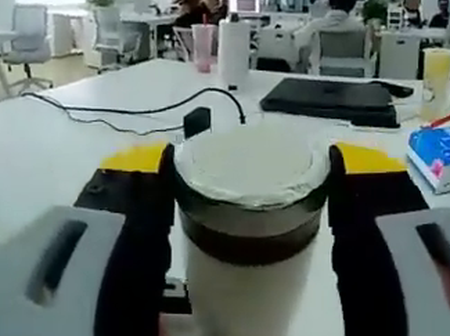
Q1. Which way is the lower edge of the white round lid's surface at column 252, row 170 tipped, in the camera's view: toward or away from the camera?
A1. toward

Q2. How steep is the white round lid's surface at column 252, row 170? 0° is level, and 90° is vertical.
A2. 21°

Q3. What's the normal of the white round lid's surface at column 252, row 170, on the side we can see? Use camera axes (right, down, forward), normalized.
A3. x=0.00, y=-0.58, z=-0.82

